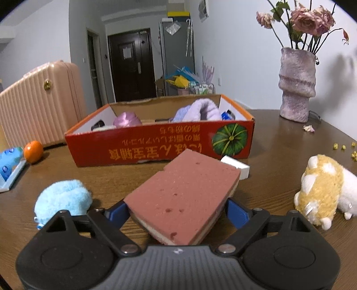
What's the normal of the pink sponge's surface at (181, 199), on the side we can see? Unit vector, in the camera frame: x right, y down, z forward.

x=-0.03, y=-0.87, z=-0.50

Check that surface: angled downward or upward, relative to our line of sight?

Upward.

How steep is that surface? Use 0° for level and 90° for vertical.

3 degrees.

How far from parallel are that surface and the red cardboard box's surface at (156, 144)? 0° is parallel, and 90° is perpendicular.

90 degrees.

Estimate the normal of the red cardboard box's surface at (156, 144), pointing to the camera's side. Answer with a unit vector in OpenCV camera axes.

x=0.00, y=0.51, z=-0.86

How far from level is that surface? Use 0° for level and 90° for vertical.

87 degrees.

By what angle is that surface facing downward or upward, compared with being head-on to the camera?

Downward by 30 degrees.

